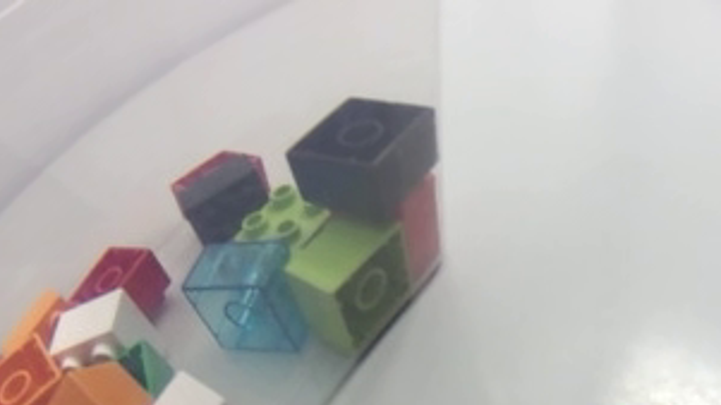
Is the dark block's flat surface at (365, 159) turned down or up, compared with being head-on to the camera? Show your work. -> Normal (right, down, forward): (0.79, 0.24, -0.57)
Result: Down.
